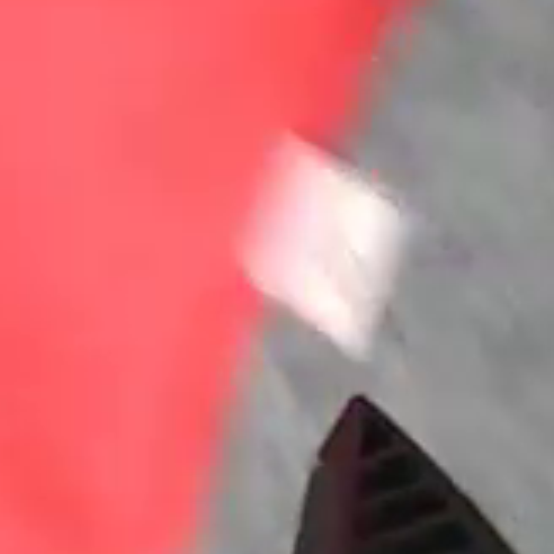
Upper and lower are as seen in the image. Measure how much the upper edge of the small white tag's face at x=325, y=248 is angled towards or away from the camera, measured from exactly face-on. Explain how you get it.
Normal (right, down, forward): x=0.10, y=0.31, z=-0.94
Result: Towards by 17°.
